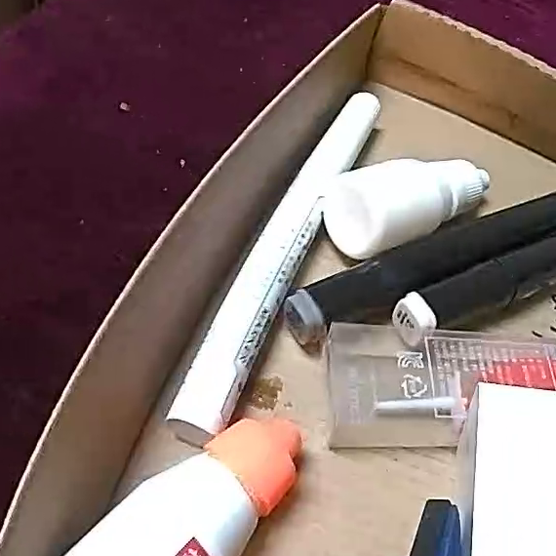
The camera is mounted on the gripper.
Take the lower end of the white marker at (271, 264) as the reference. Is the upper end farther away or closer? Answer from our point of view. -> farther away
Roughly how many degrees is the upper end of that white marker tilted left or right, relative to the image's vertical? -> 27 degrees right
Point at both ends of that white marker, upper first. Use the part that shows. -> (369, 94) and (190, 442)
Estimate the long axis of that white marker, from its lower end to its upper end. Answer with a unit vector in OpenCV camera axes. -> x=0.36, y=-0.74, z=0.57
